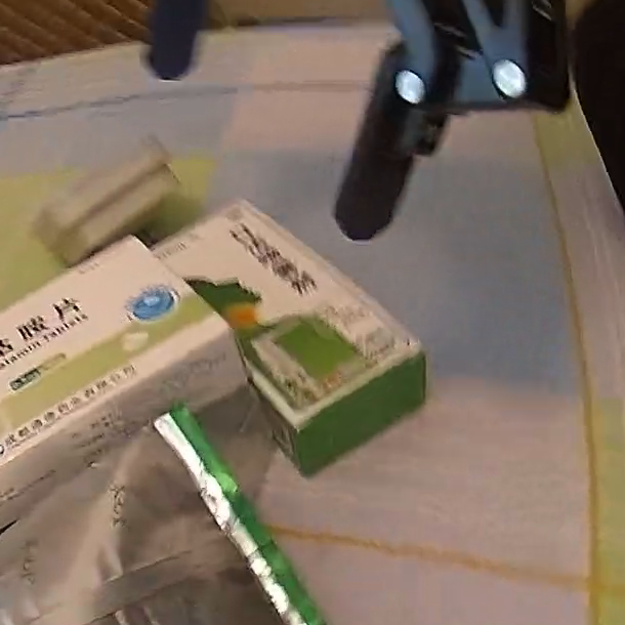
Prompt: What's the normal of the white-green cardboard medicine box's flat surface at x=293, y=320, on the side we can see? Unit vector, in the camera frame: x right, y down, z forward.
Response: x=-0.12, y=-0.71, z=-0.70

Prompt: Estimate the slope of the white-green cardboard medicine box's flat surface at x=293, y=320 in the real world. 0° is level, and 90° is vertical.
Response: 1°

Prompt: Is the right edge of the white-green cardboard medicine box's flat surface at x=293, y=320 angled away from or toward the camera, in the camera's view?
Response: toward

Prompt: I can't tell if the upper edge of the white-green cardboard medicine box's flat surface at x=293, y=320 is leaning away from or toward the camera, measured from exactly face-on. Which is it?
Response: away

